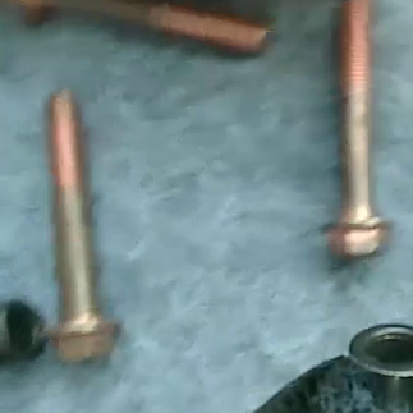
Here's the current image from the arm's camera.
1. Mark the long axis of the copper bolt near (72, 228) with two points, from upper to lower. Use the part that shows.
(62, 91) and (83, 361)
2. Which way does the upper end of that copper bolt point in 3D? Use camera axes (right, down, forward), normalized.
x=-0.07, y=-0.97, z=0.22
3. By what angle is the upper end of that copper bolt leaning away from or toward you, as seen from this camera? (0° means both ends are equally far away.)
away by 11 deg
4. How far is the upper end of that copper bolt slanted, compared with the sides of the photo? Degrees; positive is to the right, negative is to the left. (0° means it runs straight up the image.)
-4
